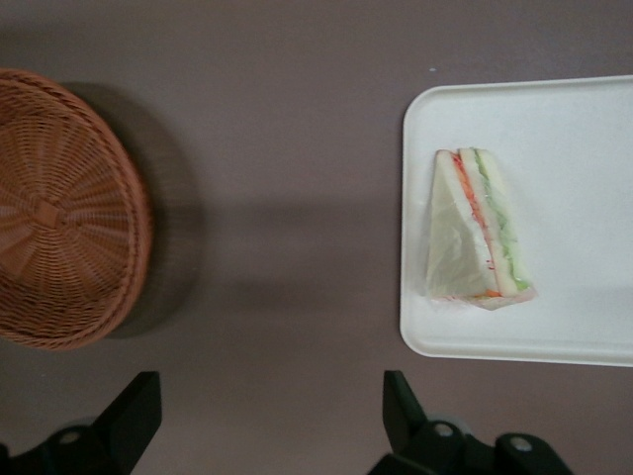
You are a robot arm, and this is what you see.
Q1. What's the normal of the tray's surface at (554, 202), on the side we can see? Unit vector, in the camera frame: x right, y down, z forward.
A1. [-0.17, 0.20, -0.97]

